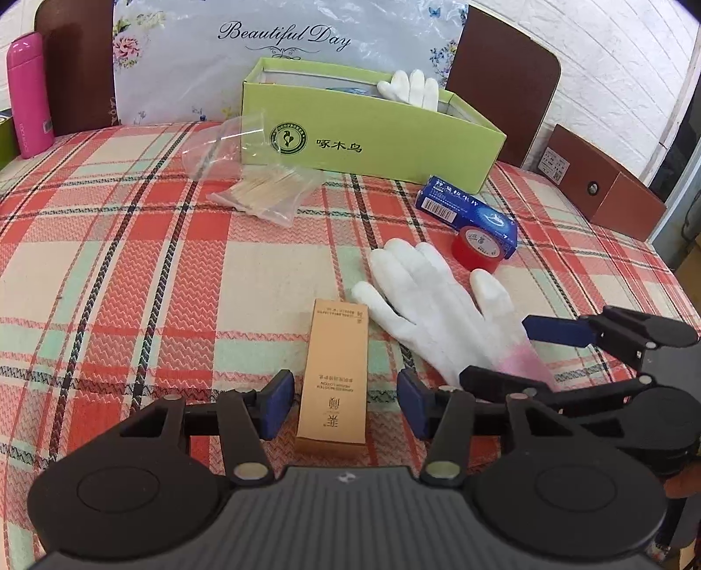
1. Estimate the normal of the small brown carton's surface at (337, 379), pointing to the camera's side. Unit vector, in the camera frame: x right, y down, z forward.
(0.19, -0.64, -0.75)
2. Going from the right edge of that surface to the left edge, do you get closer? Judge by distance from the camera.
Yes
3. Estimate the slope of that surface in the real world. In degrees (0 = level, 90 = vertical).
3°
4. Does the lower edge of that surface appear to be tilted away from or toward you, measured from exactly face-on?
Toward
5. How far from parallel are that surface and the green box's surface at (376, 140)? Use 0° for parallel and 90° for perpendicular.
90°
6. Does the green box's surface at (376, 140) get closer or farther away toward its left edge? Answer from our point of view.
Closer
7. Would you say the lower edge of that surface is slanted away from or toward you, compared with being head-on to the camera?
Away
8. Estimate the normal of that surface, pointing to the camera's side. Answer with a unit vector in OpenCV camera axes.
(0.11, 0.77, -0.62)
